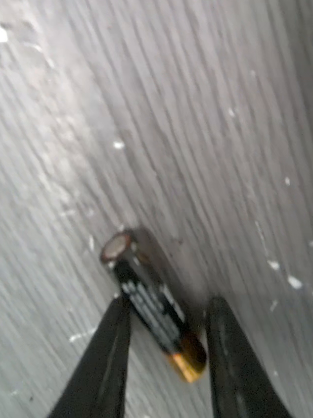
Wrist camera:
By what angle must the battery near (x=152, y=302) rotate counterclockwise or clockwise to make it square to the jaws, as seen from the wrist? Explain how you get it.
Ends: upper (x=111, y=238); lower (x=200, y=376)
Axis, lower to upper (right, down, forward): [-0.51, -0.78, -0.37]
Fingers: [0.03, -0.65, 0.76]
Result: Turn it CW by 30 degrees
